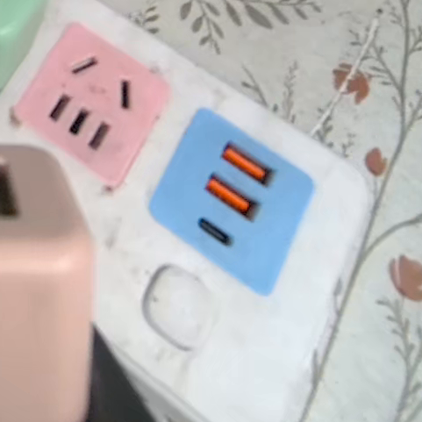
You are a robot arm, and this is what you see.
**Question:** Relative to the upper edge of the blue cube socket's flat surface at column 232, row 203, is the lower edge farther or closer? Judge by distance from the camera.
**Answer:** closer

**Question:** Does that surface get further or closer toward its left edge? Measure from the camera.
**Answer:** closer

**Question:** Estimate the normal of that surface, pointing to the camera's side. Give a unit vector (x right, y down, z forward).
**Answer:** [0.39, -0.14, -0.91]

